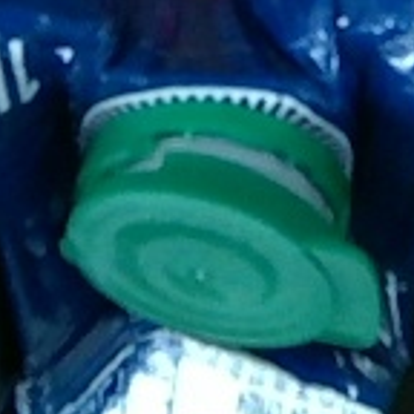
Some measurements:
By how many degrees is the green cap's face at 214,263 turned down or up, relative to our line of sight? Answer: down by 57 deg
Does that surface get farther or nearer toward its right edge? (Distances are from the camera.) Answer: nearer
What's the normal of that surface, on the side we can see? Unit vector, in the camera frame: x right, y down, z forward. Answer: [-0.17, 0.80, -0.57]
